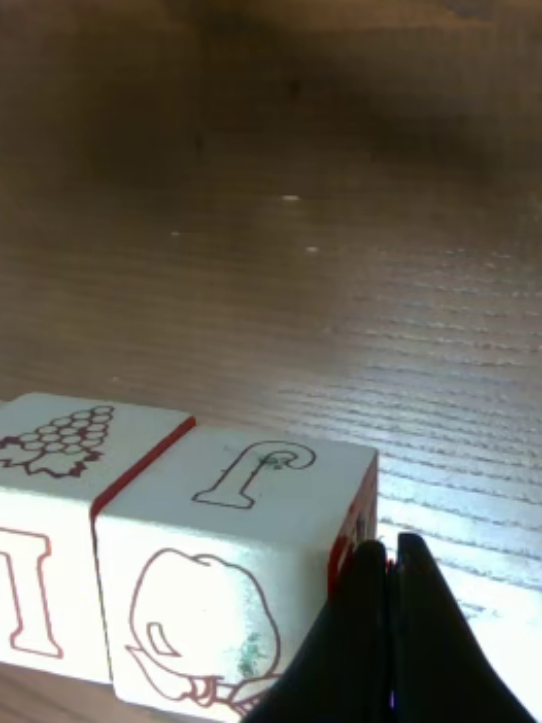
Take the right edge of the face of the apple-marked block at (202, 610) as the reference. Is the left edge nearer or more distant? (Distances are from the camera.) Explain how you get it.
Normal (right, down, forward): x=-0.32, y=0.30, z=-0.90
Result: More distant
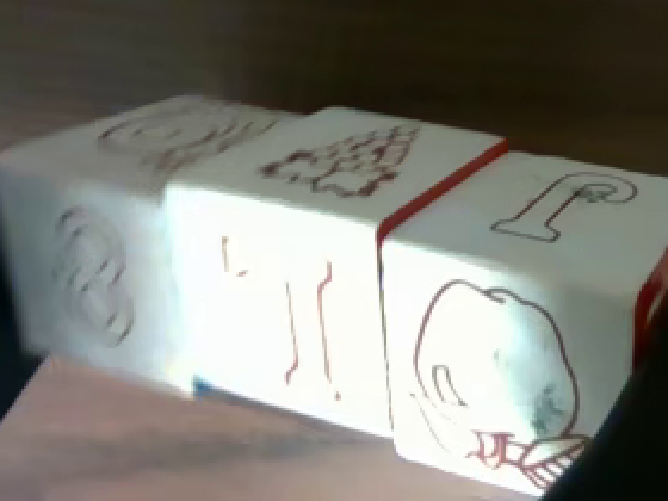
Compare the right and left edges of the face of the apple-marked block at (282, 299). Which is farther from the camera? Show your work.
Normal (right, down, forward): x=-0.62, y=0.40, z=-0.67
Result: The left edge
